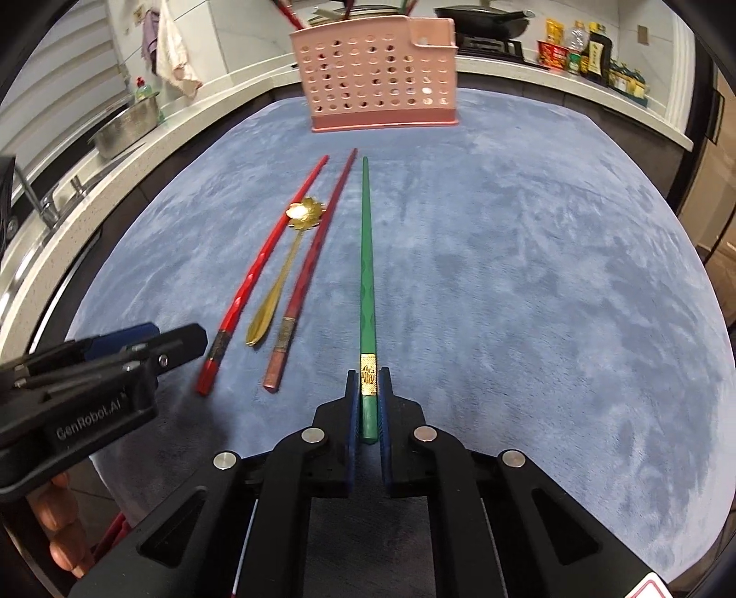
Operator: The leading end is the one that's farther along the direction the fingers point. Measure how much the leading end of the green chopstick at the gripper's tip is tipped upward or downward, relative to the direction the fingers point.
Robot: up by 40°
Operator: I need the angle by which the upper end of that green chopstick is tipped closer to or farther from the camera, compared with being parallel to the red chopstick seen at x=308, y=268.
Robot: farther by 3°
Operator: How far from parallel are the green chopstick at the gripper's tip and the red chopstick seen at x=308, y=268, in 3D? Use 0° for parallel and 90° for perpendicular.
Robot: 9°
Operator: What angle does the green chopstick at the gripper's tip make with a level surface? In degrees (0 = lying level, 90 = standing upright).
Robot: 2°
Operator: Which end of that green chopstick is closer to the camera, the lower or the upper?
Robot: lower
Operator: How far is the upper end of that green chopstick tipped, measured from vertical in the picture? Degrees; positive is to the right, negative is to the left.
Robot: -1
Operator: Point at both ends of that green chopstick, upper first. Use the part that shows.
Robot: x=365, y=157 and x=370, y=443
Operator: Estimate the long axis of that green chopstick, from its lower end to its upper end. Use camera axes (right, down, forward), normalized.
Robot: x=-0.02, y=-0.79, z=0.61
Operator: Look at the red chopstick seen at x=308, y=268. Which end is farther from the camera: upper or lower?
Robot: upper
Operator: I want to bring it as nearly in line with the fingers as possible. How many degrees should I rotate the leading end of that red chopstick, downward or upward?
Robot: turn it down by 42°
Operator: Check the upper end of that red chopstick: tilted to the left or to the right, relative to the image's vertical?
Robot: right
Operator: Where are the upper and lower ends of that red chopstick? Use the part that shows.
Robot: x=356, y=148 and x=269, y=391
